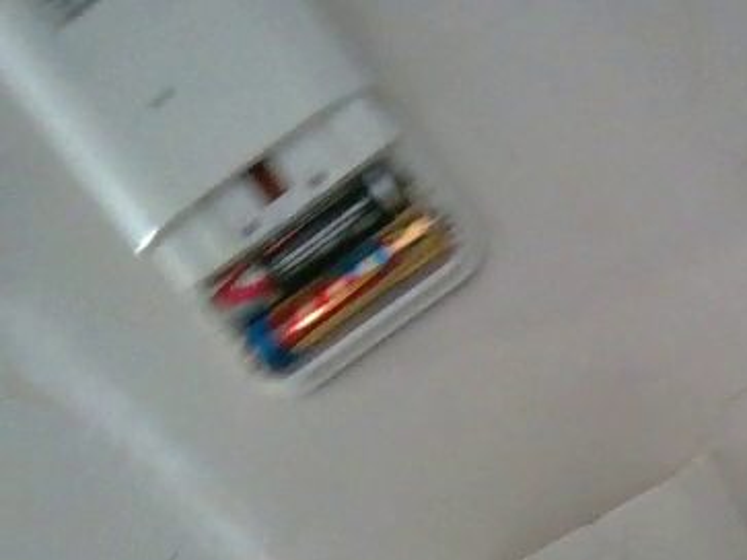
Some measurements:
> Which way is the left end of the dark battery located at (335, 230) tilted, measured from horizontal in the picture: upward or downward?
Downward.
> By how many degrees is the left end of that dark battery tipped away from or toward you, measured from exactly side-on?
Away from me by 5 deg.
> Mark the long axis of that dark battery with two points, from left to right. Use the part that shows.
(271, 281) and (398, 179)
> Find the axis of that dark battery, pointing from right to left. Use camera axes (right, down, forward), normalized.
x=-0.77, y=0.64, z=0.09
